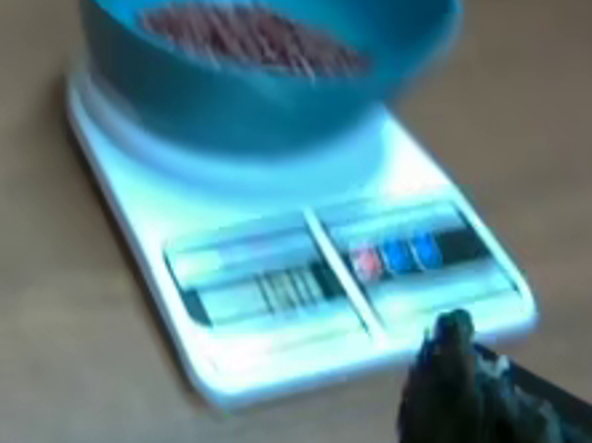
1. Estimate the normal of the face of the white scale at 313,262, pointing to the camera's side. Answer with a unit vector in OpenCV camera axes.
[0.29, -0.59, -0.75]
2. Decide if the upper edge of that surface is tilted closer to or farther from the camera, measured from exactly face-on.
Farther.
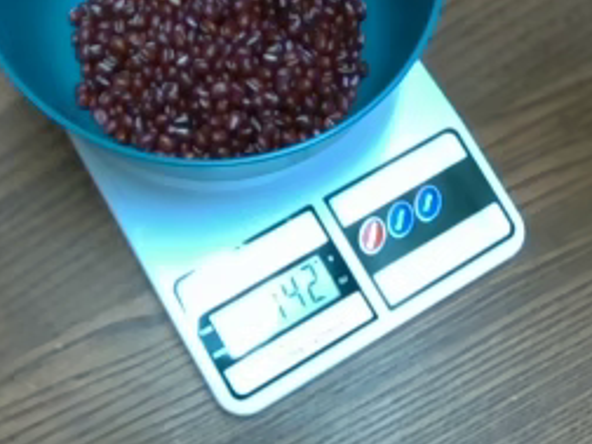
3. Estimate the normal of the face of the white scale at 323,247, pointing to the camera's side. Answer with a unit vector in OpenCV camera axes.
[0.07, -0.19, -0.98]
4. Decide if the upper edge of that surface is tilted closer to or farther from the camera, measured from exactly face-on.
Farther.
